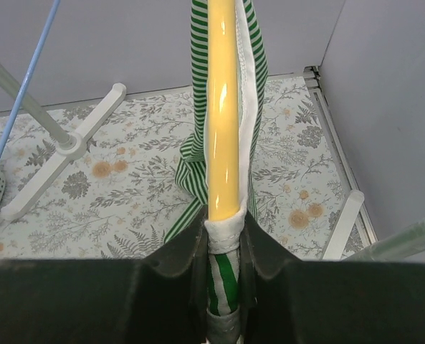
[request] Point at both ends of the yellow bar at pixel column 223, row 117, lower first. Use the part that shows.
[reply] column 224, row 220 and column 221, row 0
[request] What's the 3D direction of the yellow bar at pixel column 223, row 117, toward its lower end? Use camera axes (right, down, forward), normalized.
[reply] x=0.01, y=0.99, z=-0.14
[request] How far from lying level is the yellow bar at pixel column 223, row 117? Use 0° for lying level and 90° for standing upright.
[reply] 17°
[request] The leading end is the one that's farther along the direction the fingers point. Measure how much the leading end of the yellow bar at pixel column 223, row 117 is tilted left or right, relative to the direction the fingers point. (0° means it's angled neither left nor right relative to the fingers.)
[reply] left by 1°
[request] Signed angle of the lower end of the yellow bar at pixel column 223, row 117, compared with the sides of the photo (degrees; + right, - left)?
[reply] 1
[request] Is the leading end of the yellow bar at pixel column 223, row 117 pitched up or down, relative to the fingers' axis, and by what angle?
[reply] up by 32°
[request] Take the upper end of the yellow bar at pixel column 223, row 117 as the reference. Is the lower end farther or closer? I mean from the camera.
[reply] closer
